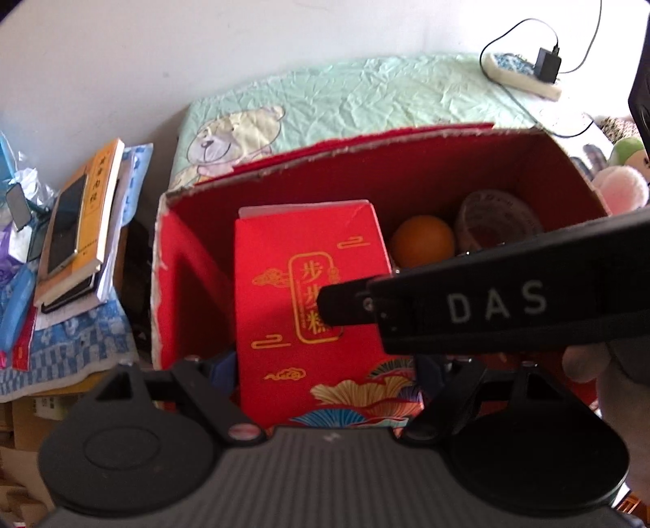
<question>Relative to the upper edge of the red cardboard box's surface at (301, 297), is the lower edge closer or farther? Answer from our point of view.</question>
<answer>closer</answer>
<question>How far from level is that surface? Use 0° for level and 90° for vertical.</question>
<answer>8°</answer>
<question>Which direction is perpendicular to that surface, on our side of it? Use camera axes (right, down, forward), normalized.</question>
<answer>(0.03, -0.45, -0.89)</answer>
